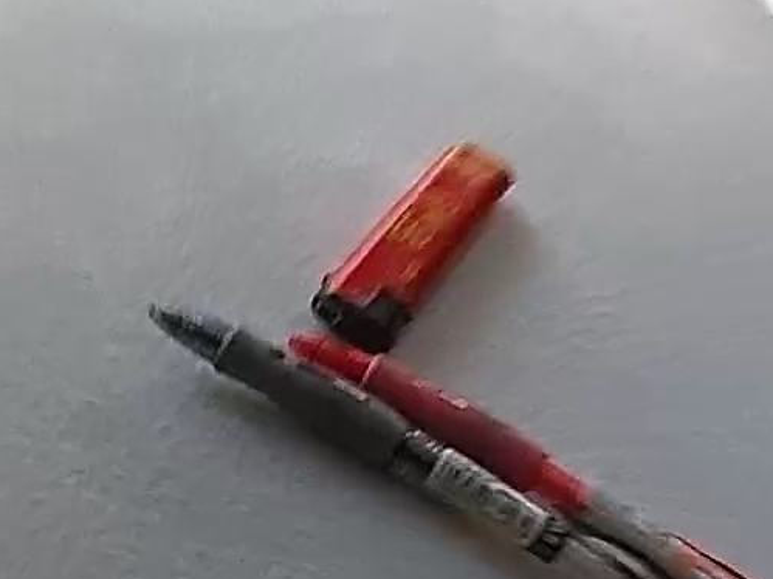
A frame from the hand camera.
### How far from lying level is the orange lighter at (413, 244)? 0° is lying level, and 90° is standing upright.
3°

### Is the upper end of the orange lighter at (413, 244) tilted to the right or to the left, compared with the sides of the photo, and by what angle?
Right by 36°

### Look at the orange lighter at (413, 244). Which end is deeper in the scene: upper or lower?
Upper

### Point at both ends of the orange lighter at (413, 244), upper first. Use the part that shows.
(485, 148) and (343, 342)

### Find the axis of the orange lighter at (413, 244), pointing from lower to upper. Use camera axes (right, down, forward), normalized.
(0.42, -0.62, 0.66)

